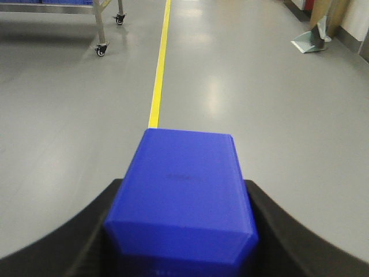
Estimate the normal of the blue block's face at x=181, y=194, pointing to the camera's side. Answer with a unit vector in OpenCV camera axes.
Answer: [0.05, -0.86, -0.50]
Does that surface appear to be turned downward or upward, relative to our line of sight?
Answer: Upward
